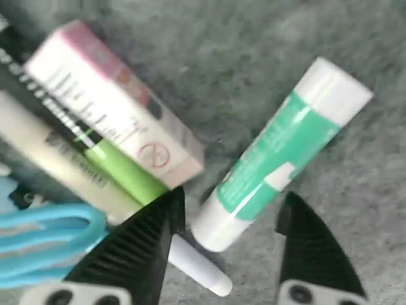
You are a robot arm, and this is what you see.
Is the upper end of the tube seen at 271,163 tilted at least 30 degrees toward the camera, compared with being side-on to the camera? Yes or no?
No

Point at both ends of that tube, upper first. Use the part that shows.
349,74 and 199,244

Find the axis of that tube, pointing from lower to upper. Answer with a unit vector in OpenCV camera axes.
x=0.53, y=-0.73, z=-0.42

